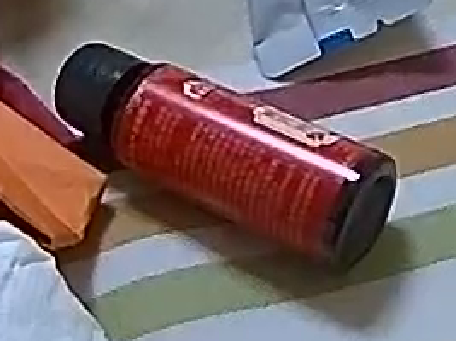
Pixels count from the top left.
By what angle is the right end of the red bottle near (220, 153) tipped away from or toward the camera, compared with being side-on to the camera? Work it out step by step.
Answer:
Ends: right (386, 225); left (57, 74)
Axis, left to right (right, down, forward): x=0.81, y=0.37, z=-0.45
Result: Toward the camera by 29 degrees.
